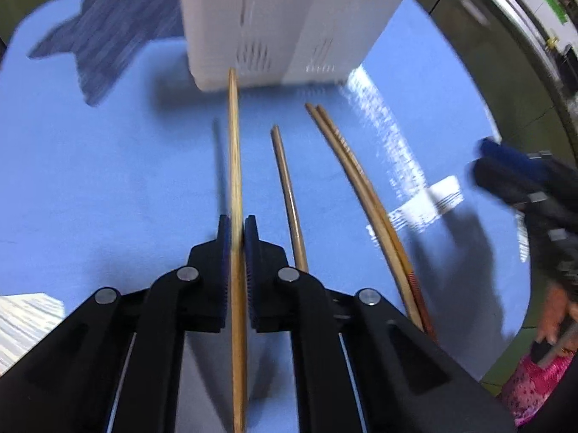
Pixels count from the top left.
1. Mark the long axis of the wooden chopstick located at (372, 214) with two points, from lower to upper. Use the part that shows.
(419, 330) and (308, 102)
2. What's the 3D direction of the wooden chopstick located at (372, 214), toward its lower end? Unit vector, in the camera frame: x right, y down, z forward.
[0.45, 0.89, -0.04]
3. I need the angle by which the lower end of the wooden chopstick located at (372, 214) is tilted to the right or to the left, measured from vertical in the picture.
26° right
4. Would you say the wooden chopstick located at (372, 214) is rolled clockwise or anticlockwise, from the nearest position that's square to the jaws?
anticlockwise
